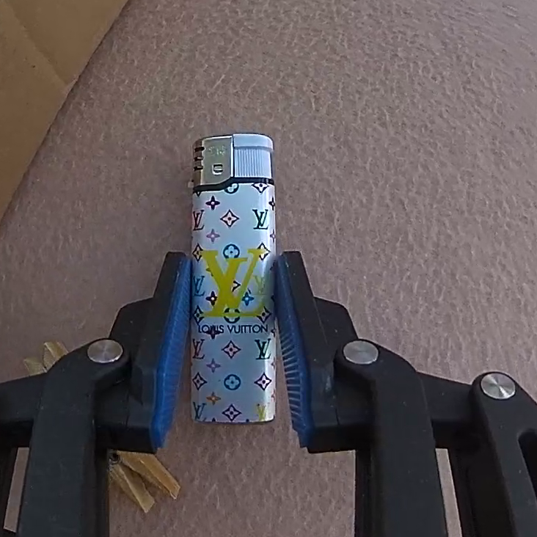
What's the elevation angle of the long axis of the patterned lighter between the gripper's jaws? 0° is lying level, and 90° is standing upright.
4 degrees
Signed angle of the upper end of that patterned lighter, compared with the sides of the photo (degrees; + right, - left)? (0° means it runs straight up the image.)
-1
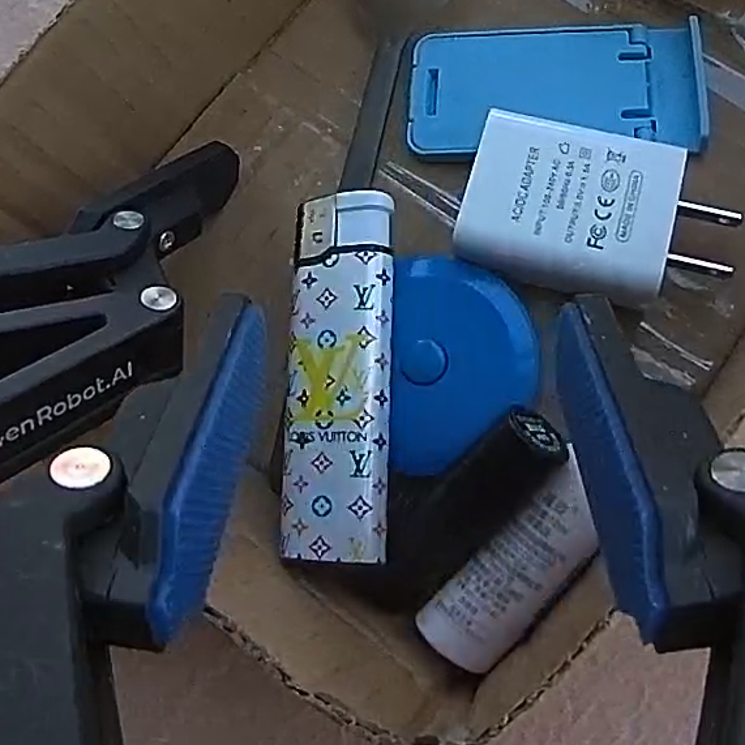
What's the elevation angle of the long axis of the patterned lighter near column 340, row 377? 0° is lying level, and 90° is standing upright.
2 degrees
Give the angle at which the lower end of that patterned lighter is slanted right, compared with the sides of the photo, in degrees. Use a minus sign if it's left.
-3
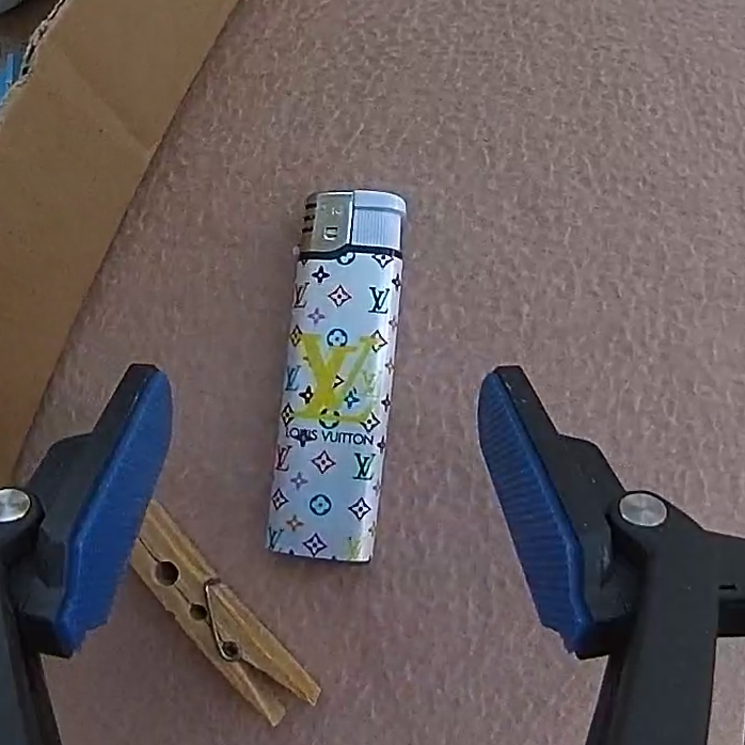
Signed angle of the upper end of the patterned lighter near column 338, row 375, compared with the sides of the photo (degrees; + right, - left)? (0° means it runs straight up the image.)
5
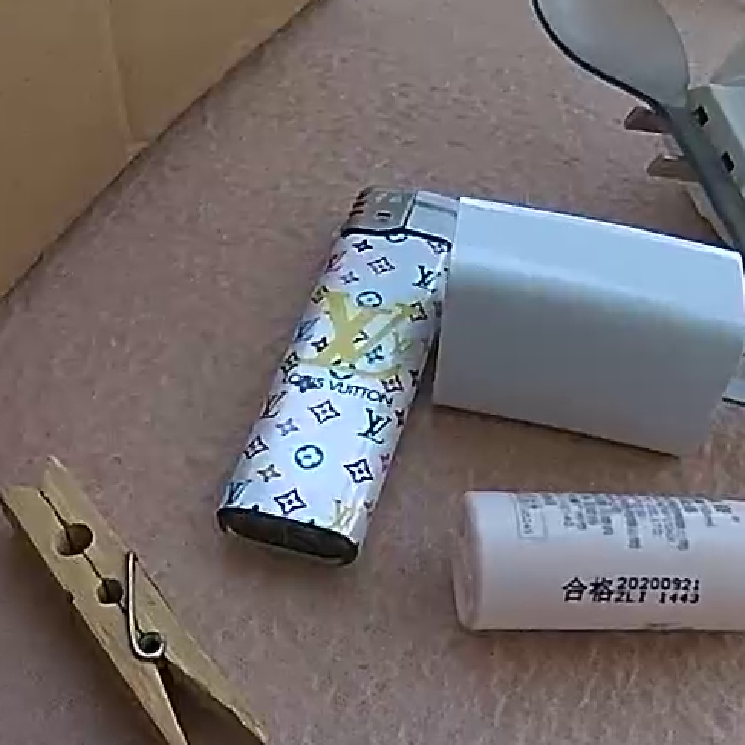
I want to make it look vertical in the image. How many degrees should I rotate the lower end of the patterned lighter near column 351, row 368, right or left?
Turn it right by 20 degrees
